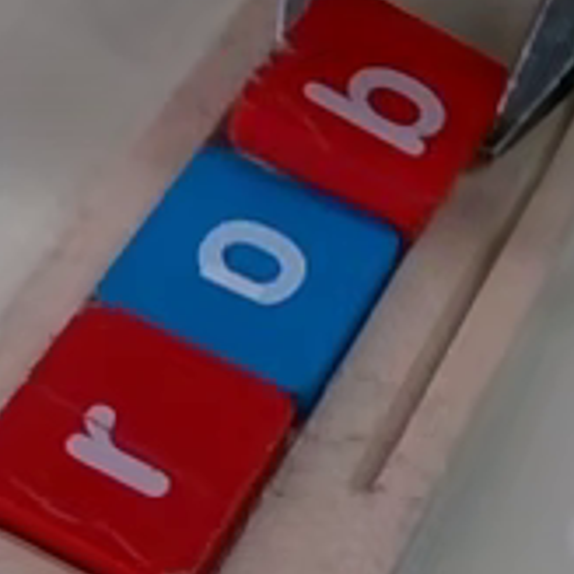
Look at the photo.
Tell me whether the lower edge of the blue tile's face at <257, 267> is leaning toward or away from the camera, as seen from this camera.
toward

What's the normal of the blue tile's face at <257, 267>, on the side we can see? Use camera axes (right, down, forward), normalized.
x=0.20, y=-0.54, z=-0.82

